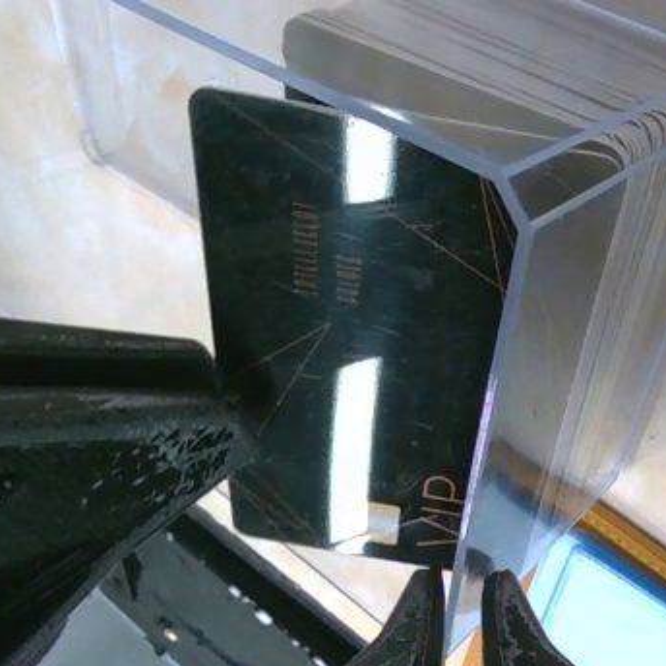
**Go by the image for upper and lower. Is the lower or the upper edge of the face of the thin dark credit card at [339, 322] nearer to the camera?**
The upper edge

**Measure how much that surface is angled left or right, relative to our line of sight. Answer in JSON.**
{"direction": "left", "degrees": 20}

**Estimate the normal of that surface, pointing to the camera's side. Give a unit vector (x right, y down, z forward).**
[-0.31, 0.51, -0.81]

